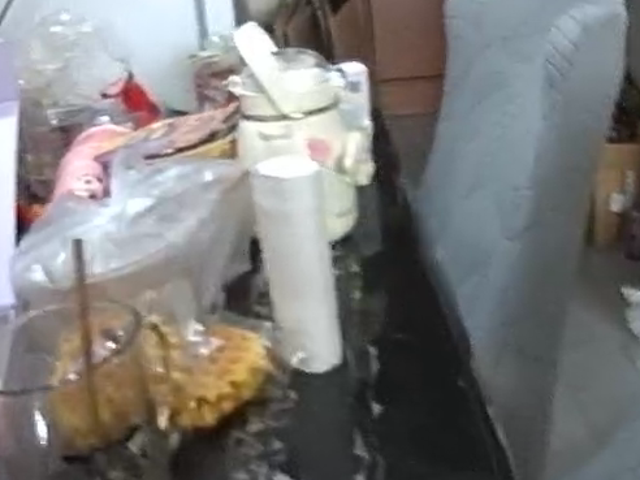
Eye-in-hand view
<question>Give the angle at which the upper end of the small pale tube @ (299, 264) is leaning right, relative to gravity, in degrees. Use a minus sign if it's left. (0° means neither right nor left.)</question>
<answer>-3</answer>
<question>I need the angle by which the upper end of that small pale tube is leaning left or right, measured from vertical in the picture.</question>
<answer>10° left</answer>
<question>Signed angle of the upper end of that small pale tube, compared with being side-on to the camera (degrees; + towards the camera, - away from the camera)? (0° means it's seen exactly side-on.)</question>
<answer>23</answer>
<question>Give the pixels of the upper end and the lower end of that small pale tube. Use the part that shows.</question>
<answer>(280, 156) and (318, 373)</answer>
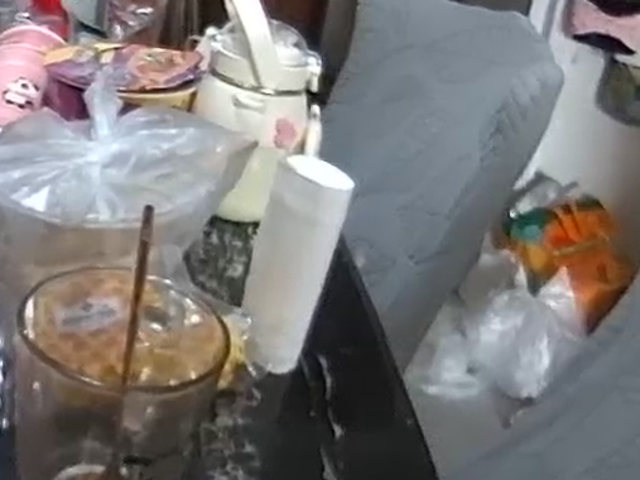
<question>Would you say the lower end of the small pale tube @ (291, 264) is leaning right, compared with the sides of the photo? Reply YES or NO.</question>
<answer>NO</answer>
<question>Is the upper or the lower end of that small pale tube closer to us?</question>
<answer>upper</answer>
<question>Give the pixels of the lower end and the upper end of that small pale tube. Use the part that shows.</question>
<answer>(264, 371) and (314, 156)</answer>
